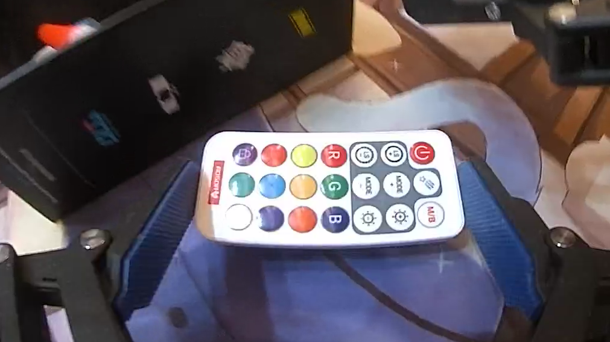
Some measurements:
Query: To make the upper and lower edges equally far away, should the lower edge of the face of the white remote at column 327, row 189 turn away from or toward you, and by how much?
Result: Turn it 18° away from me.
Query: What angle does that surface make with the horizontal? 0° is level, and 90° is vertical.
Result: 8°.
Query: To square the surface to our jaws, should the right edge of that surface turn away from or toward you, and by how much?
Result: Turn it 1° toward me.
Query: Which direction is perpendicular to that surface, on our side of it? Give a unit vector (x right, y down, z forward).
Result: x=-0.03, y=-0.36, z=-0.93
